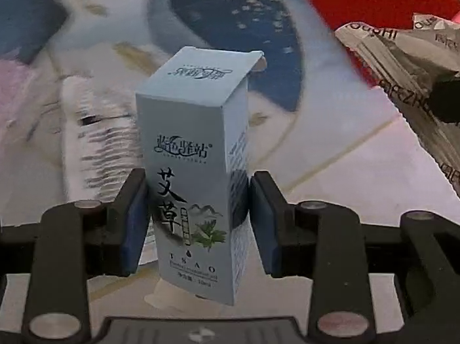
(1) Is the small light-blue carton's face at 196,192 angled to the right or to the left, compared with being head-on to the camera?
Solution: To the left
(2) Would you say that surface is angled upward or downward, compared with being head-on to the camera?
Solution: Downward
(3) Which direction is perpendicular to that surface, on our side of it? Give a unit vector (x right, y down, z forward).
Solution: [-0.29, 0.55, -0.78]
